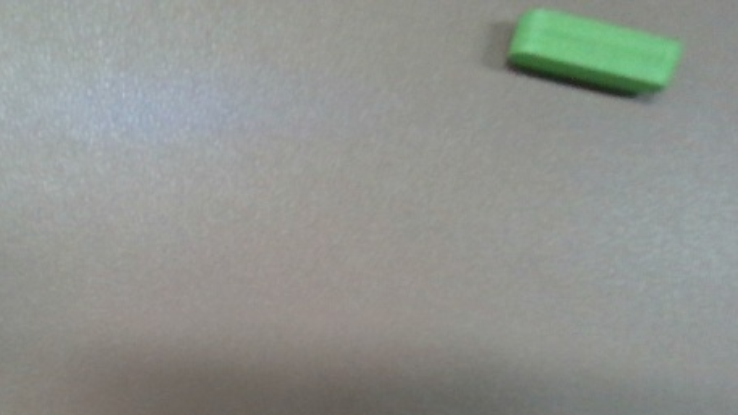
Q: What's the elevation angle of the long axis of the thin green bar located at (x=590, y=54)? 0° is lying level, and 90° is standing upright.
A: 2°
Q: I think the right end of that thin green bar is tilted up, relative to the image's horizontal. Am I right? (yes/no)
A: No
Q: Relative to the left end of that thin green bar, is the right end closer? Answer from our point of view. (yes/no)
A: No
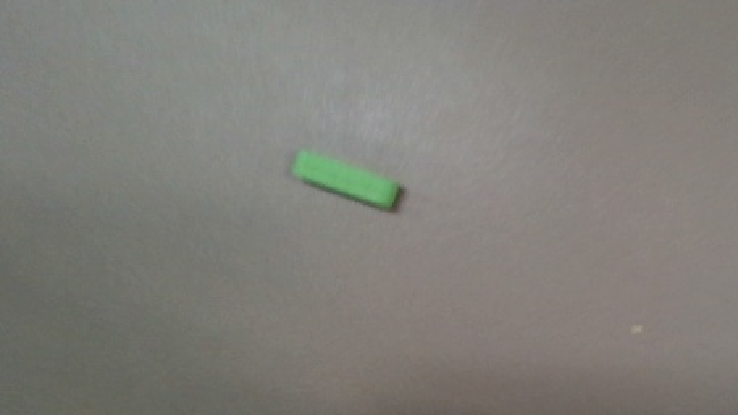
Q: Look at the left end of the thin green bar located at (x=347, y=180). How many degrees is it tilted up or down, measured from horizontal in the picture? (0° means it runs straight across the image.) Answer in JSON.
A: {"direction": "up", "degrees": 19}
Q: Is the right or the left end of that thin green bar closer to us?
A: Right
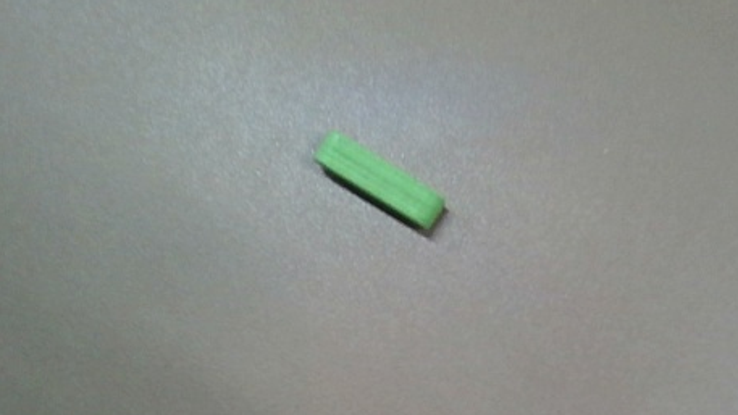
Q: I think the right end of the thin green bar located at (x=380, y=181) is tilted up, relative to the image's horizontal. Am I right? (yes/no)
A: No
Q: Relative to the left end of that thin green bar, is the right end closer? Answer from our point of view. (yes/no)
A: Yes
